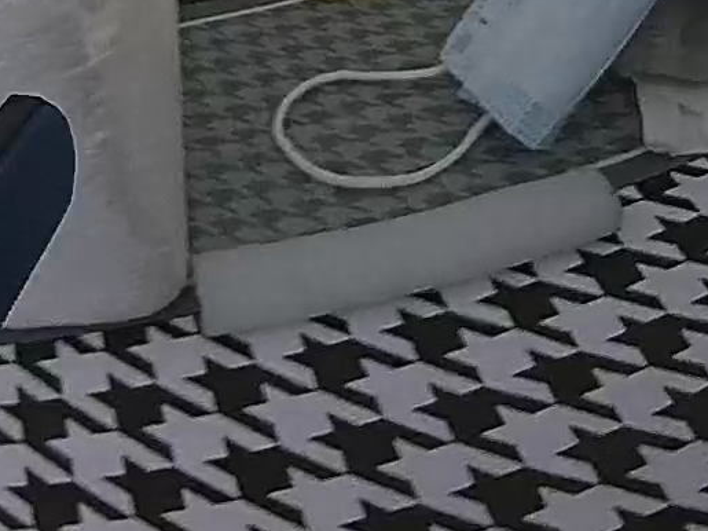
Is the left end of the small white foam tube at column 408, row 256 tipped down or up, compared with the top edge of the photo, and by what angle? 15° down
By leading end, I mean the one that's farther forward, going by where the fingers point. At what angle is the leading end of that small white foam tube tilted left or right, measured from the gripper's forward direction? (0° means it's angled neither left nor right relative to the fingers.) 75° right
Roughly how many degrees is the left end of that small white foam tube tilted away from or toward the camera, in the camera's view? 6° toward
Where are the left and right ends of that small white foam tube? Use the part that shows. column 195, row 303 and column 617, row 191
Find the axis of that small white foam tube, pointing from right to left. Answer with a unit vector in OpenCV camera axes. x=-0.97, y=0.25, z=-0.04
